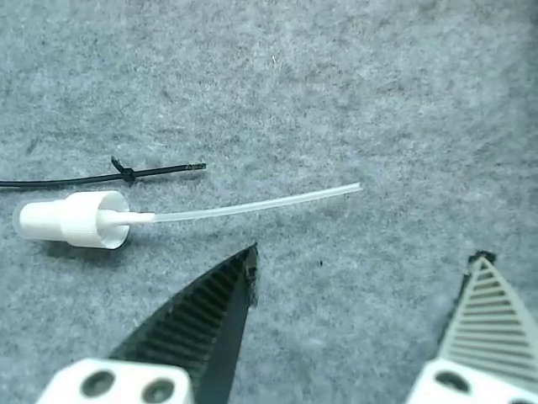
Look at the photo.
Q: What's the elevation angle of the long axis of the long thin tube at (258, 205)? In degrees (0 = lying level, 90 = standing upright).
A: 0 degrees.
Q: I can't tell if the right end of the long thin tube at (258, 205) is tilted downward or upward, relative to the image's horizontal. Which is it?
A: Up.
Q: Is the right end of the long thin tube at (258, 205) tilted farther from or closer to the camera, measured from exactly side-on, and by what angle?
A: Closer by 8 degrees.
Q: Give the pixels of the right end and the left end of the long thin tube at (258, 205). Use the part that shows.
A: (360, 188) and (153, 222)
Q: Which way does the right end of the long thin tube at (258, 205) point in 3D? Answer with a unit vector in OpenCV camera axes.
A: (0.98, -0.16, -0.10)
